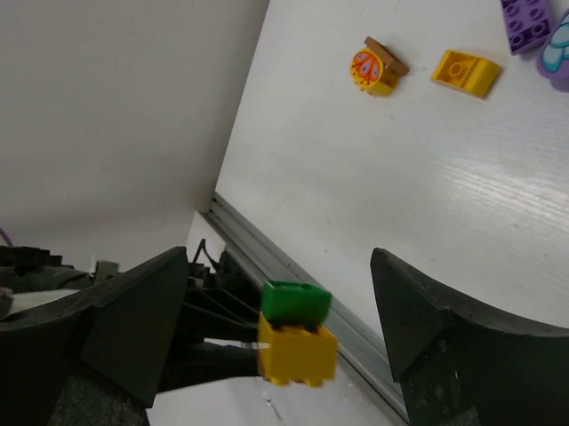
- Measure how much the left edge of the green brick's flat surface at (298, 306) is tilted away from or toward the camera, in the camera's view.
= 8 deg toward.
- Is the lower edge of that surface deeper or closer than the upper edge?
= Deeper.
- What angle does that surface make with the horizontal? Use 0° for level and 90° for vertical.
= 61 deg.
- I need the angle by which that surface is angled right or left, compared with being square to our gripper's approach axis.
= 9 deg right.
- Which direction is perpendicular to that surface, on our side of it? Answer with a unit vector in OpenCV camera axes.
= (0.08, 0.16, -0.98)
